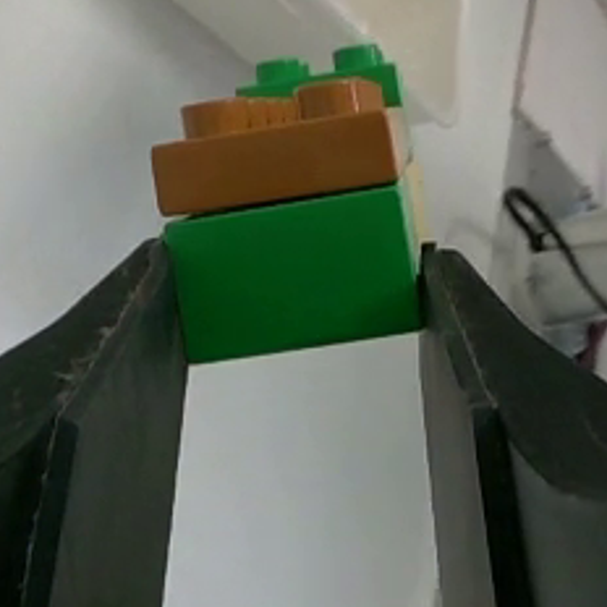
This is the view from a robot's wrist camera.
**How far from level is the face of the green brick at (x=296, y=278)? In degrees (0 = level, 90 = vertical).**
60°.

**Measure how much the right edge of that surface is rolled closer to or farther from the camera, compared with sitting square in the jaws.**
Closer by 3°.

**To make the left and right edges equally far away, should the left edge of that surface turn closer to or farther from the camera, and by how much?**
Turn it closer to the camera by 6°.

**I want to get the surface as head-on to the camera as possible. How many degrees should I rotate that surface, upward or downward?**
Turn it up by 10°.

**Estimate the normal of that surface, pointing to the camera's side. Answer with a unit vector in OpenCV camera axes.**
x=-0.10, y=0.19, z=-0.98

